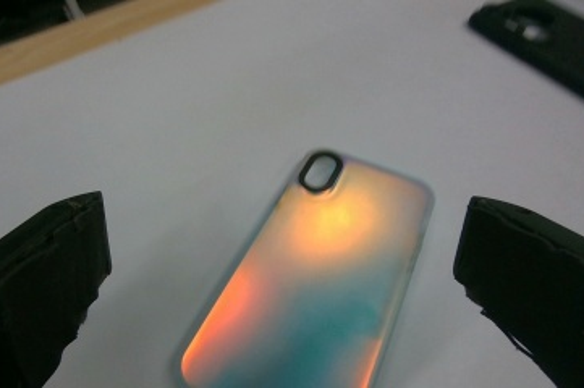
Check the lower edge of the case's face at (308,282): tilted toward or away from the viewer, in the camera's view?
Toward
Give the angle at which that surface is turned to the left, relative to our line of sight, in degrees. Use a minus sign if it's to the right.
-7
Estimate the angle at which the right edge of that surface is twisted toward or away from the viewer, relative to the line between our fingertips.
Toward by 1 deg
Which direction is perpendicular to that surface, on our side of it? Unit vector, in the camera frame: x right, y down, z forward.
(0.08, -0.56, -0.82)
